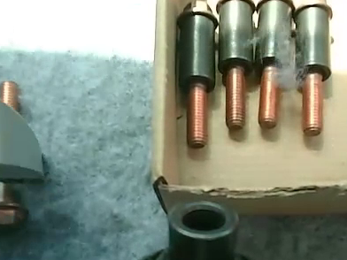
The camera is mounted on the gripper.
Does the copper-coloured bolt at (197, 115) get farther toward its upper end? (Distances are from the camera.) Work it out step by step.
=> Ends: upper (197, 82); lower (197, 148)
Axis, lower to upper (right, down, forward): [0.03, -0.93, 0.35]
Result: yes
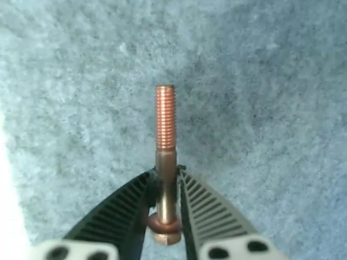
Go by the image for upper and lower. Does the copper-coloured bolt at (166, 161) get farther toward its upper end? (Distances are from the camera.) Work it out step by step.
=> Ends: upper (165, 85); lower (167, 245)
Axis, lower to upper (right, down, forward): [0.00, -0.98, -0.18]
Result: no
